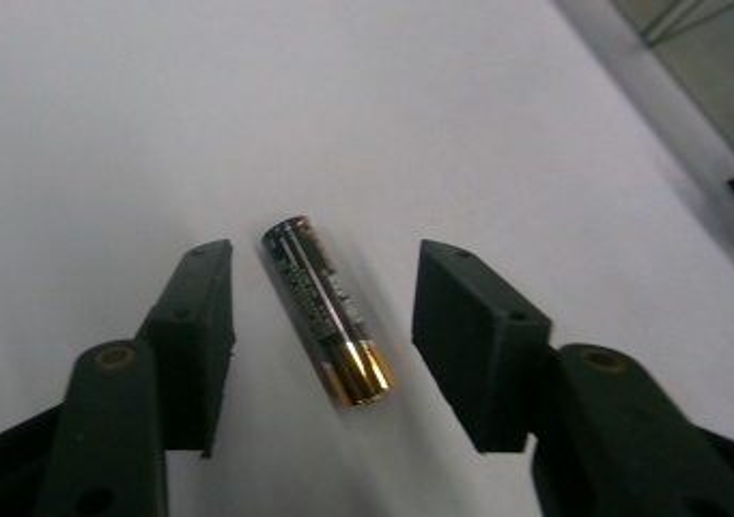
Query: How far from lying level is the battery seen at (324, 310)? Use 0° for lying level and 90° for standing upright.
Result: 1°.
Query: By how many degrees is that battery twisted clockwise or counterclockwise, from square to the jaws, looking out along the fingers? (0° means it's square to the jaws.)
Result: CCW by 28°.
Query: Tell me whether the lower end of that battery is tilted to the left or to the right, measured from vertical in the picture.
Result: Right.
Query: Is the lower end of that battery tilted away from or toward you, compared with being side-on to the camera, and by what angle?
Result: Toward by 6°.
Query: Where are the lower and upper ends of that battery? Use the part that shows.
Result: (368, 404) and (282, 222)
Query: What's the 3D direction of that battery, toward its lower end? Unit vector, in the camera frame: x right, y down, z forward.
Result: (0.44, 0.88, -0.17)
